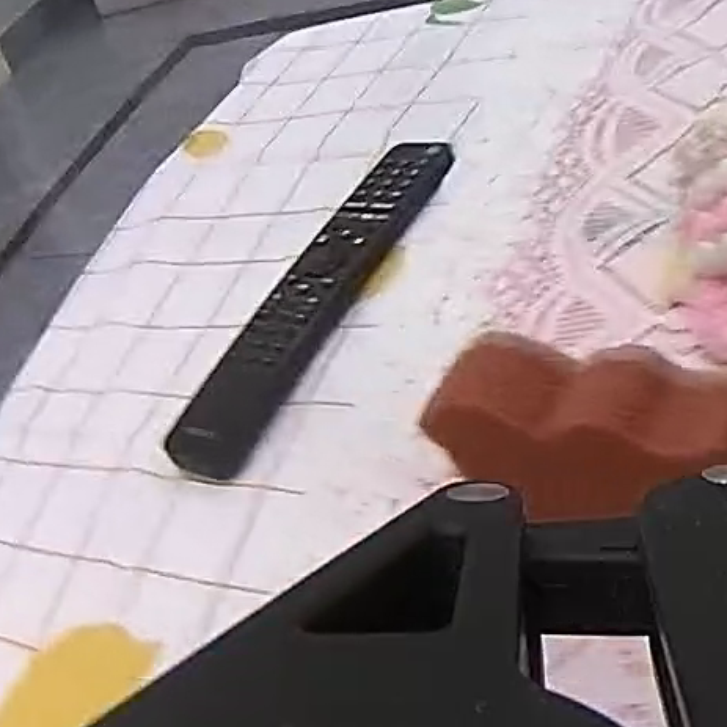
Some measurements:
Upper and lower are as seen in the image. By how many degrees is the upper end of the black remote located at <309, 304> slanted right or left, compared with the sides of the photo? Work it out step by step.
Ends: upper <440, 136>; lower <189, 478>
Result: 36 degrees right
